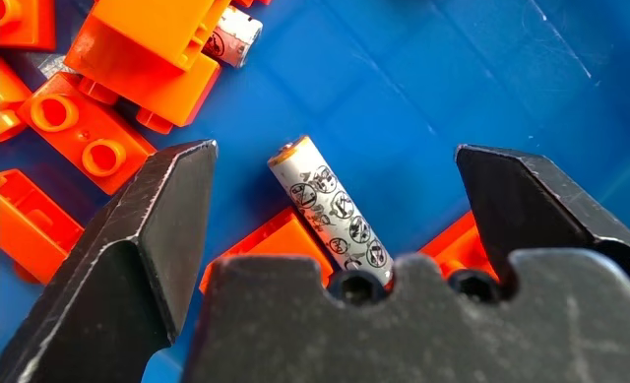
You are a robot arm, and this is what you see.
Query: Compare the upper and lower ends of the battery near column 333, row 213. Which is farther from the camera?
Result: lower
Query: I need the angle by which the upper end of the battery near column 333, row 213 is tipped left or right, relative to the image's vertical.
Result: 37 degrees left
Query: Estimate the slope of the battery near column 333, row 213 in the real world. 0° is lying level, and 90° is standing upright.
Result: 2 degrees
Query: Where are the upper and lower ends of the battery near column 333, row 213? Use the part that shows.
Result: column 283, row 147 and column 386, row 285
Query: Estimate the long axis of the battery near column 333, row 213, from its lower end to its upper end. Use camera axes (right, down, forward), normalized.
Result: (-0.57, -0.76, -0.30)
